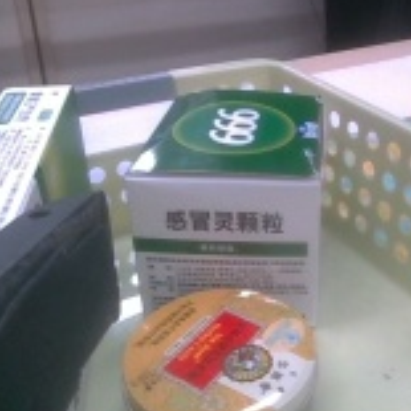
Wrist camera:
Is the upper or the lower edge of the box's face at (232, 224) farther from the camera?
The lower edge.
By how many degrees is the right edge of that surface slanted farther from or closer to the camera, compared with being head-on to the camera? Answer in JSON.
{"direction": "closer", "degrees": 8}
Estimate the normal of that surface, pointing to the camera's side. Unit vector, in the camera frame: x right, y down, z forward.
(-0.16, 0.50, -0.85)
